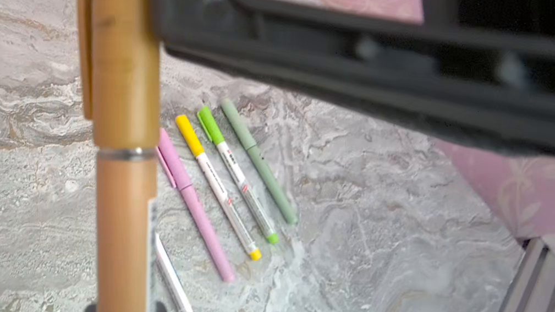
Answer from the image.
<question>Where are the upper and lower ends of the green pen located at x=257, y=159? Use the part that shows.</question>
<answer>x=223, y=99 and x=295, y=224</answer>
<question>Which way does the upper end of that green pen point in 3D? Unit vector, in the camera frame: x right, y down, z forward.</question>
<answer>(-0.51, -0.86, 0.07)</answer>
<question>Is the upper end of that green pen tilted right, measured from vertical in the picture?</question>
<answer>no</answer>
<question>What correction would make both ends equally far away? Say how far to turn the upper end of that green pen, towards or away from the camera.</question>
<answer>turn it 5° towards the camera</answer>
